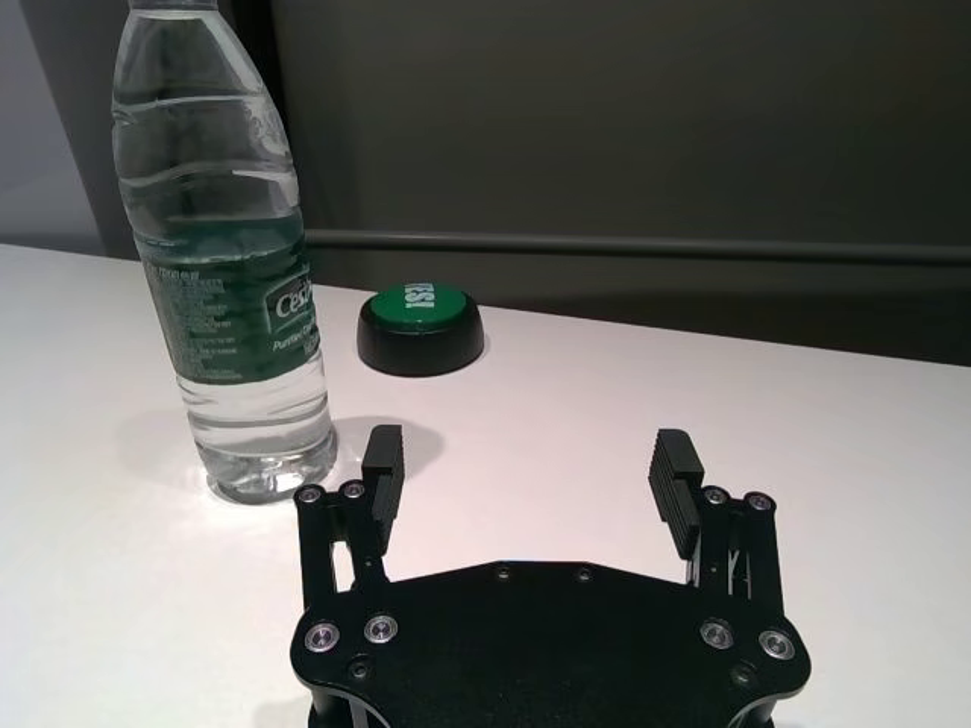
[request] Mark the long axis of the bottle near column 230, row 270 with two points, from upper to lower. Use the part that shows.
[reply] column 167, row 0 and column 283, row 497
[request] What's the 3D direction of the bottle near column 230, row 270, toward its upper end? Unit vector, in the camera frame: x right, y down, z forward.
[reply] (-0.01, -0.87, -0.50)
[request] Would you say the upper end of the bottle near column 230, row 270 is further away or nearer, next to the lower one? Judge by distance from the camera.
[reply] Nearer
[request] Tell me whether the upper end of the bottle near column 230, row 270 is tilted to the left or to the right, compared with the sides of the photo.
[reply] To the left
